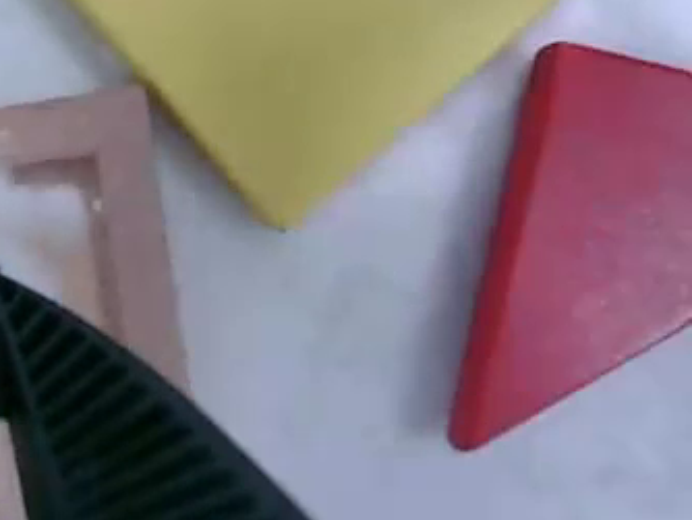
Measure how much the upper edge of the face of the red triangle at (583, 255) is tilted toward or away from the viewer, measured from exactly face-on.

Toward by 1°

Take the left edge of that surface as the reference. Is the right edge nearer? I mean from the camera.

No

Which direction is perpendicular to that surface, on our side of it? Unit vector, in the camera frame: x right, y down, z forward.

(0.30, 0.04, -0.95)

